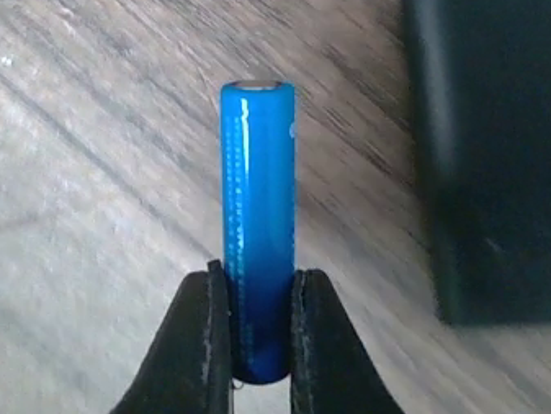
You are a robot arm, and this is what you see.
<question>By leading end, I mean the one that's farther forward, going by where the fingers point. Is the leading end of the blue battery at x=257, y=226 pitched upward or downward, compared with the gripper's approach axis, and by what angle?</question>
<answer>74° upward</answer>
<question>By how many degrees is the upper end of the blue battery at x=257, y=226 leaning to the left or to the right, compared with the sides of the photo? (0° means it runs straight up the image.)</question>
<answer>2° to the left</answer>
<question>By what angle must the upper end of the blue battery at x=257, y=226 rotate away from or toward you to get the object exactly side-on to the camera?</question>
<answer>turn it 23° away from me</answer>
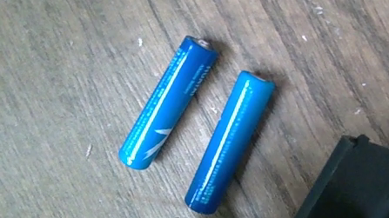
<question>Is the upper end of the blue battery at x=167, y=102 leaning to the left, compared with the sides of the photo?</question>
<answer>no</answer>
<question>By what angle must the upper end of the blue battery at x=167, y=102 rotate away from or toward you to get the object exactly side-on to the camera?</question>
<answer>turn it 21° away from me</answer>
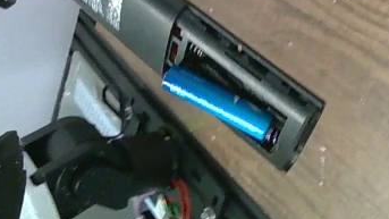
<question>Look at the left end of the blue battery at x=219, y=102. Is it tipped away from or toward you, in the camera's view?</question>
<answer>away from me</answer>
